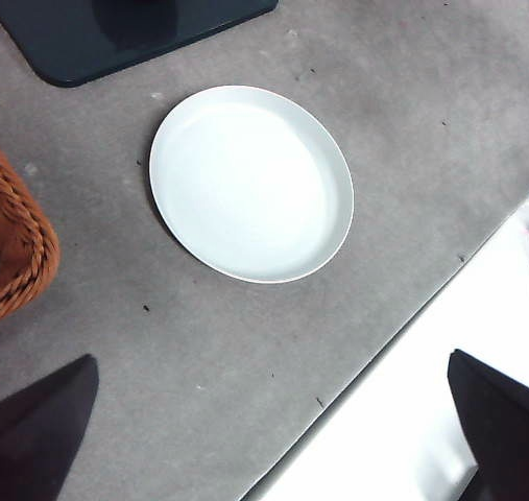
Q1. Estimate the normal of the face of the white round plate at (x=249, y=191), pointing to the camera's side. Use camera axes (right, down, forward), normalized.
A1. (0.34, -0.30, -0.89)

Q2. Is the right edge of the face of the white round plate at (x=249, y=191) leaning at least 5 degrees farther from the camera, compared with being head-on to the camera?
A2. Yep.

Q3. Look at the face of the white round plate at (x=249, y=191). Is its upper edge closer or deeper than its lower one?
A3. Deeper.

